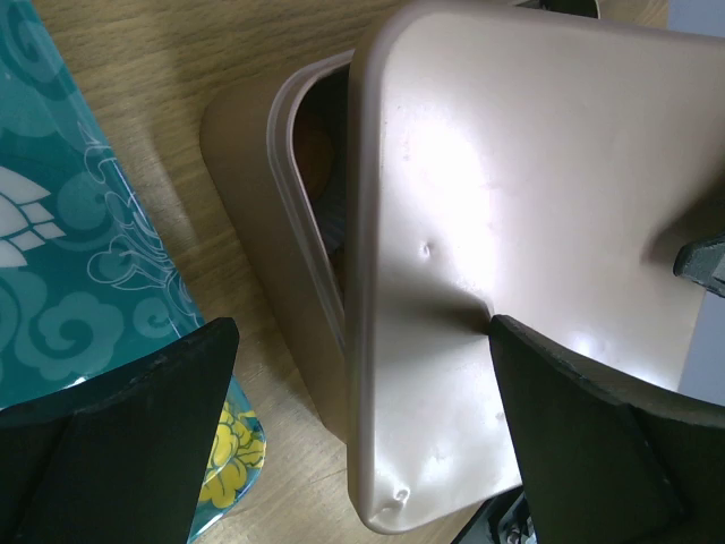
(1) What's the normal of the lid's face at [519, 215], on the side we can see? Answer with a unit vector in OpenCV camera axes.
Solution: x=0.39, y=0.31, z=-0.87
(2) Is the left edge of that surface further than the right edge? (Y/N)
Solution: N
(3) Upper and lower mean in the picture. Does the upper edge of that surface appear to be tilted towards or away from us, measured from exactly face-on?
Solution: towards us
